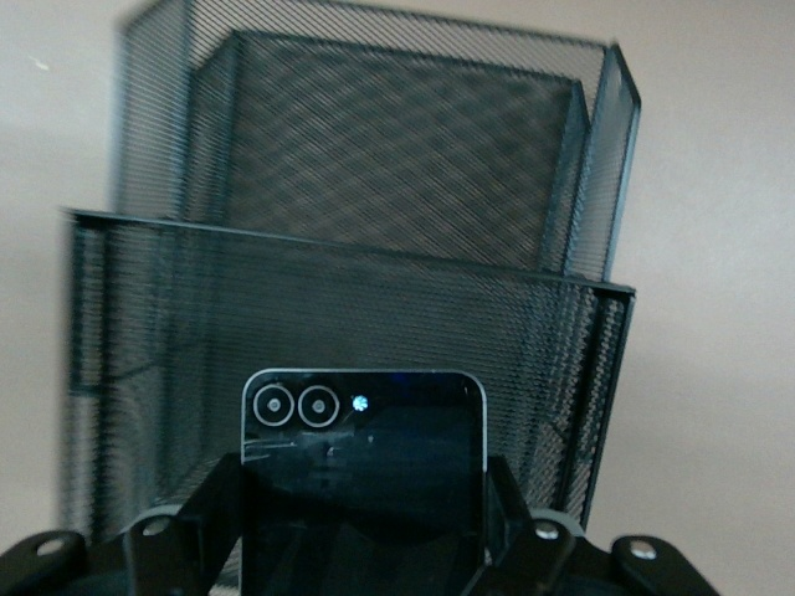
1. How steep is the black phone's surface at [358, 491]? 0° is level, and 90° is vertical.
9°
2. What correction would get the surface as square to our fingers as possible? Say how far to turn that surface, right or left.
turn it 1° right
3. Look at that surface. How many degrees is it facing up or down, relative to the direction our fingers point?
8° up
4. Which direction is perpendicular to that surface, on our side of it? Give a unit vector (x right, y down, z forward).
[-0.02, -0.03, -1.00]
